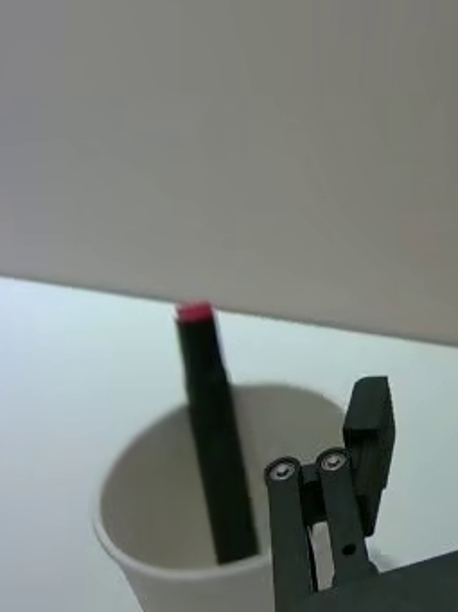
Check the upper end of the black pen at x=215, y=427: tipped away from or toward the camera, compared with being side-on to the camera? Toward
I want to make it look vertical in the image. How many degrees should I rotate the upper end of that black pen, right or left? Turn it 10 degrees right
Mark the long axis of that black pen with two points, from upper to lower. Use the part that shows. x=192, y=303 and x=239, y=559
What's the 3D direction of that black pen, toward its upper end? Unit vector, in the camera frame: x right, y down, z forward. x=-0.19, y=-0.96, z=-0.20
